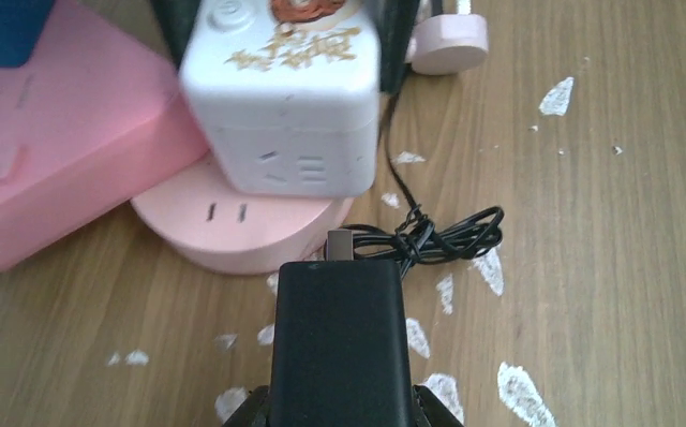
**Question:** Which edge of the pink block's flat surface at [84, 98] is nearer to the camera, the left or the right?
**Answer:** right

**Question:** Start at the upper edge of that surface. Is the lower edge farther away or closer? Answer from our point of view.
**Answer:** closer

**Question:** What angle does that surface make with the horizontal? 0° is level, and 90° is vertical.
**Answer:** 4 deg

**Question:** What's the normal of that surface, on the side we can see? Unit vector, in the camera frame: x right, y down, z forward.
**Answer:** [-0.08, -0.44, -0.90]

